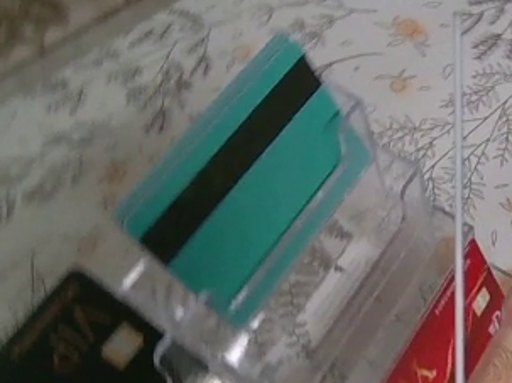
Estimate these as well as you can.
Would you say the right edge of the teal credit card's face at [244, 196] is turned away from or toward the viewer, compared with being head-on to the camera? Away
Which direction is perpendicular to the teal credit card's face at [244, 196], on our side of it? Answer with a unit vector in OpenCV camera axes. [0.45, -0.07, -0.89]
